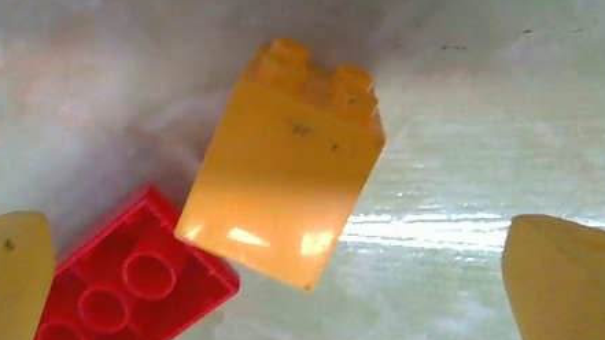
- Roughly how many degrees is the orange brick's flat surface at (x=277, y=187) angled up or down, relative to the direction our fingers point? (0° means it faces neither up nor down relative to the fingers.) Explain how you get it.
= Normal (right, down, forward): x=-0.06, y=0.40, z=-0.92
Fingers: x=-0.03, y=-0.68, z=0.73
Result: Up by 19°.
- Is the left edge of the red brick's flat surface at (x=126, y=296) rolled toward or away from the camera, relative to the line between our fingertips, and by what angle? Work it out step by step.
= Normal (right, down, forward): x=-0.10, y=0.38, z=-0.92
Line between the fingertips: x=1.00, y=0.01, z=0.04
Result: Away by 8°.
